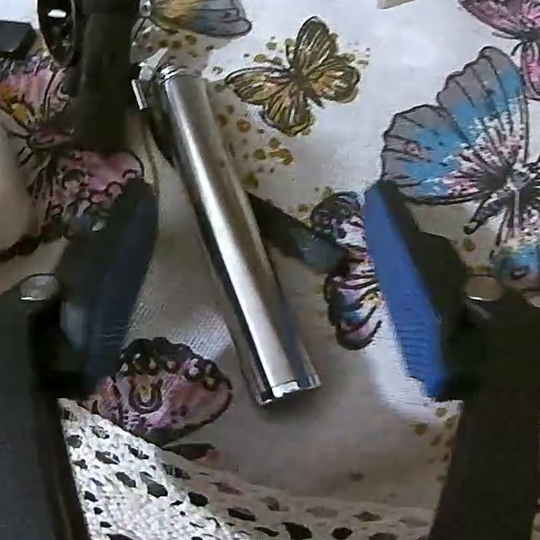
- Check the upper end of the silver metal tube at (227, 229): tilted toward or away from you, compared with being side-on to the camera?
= away from me
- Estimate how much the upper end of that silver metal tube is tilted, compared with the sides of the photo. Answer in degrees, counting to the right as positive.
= -21
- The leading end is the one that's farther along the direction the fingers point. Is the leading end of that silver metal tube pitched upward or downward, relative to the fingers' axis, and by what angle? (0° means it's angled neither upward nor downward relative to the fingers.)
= upward by 30 degrees
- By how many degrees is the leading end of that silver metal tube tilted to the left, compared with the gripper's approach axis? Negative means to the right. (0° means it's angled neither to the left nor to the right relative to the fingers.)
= 23
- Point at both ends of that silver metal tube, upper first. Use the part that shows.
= (165, 58) and (296, 396)
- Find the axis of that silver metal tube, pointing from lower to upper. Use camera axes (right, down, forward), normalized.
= x=-0.36, y=-0.87, z=0.35
